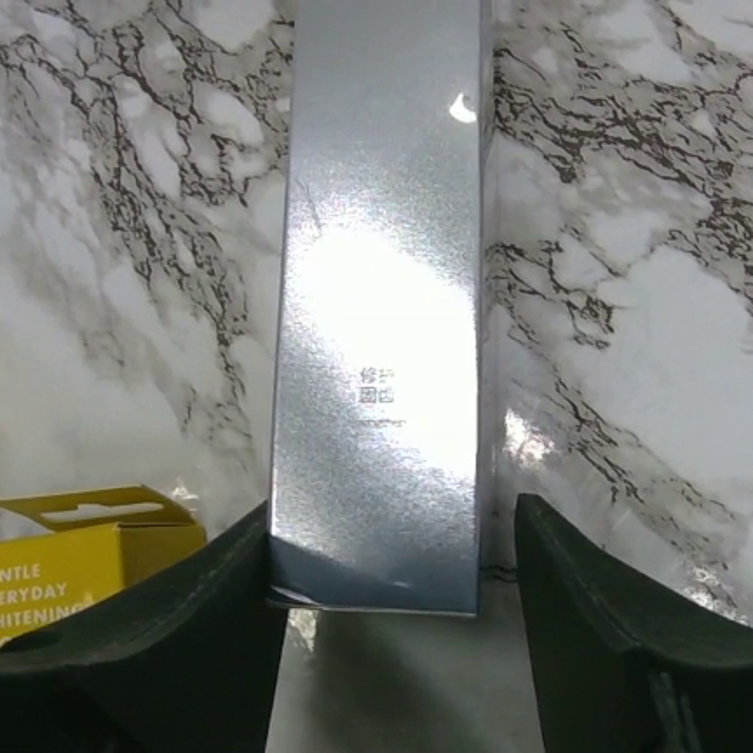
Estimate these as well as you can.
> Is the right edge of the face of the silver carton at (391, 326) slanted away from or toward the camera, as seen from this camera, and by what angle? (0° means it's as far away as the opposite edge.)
Toward the camera by 13°
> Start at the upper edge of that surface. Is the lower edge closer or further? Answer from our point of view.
Closer
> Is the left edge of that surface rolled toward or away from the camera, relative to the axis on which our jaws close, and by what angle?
Away from the camera by 9°
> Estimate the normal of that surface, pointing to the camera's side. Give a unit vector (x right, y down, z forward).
(-0.23, -0.20, -0.95)
